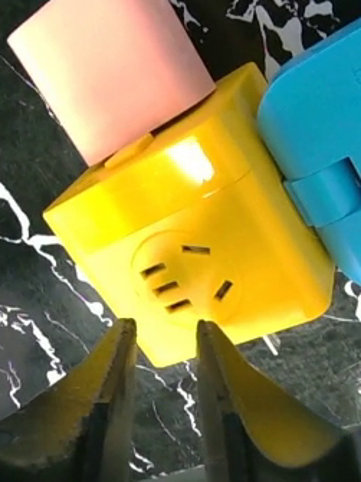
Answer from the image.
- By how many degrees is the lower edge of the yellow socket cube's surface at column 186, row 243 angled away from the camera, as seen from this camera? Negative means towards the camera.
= 29
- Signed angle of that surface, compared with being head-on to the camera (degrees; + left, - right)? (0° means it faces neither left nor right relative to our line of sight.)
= 18
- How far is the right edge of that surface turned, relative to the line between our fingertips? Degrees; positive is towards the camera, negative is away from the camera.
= 17
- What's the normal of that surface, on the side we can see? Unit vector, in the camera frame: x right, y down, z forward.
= (-0.27, 0.47, -0.84)
